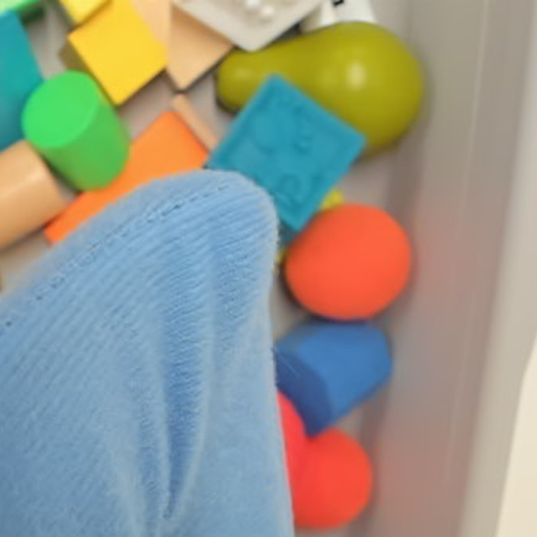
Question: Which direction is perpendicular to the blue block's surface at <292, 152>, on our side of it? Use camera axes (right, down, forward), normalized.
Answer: [0.24, -0.26, -0.94]

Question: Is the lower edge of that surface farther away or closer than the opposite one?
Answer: closer

